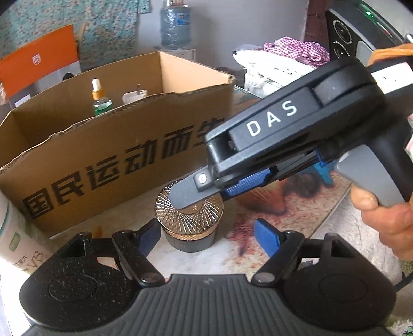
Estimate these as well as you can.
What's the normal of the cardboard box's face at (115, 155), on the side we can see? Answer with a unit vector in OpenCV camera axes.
x=0.54, y=0.63, z=-0.56
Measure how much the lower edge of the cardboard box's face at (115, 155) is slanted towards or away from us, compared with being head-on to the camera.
36 degrees away.
